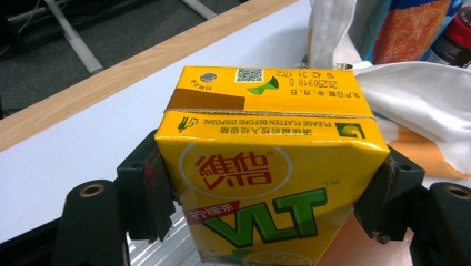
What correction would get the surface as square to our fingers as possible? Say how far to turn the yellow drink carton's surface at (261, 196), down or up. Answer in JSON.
{"turn": "up", "degrees": 21}
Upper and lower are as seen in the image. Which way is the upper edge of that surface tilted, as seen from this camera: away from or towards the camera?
Towards.
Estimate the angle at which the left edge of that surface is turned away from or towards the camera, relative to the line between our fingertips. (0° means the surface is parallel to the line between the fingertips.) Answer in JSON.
{"direction": "away", "degrees": 4}
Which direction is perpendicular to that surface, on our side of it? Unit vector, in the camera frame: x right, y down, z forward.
x=-0.07, y=0.61, z=-0.79
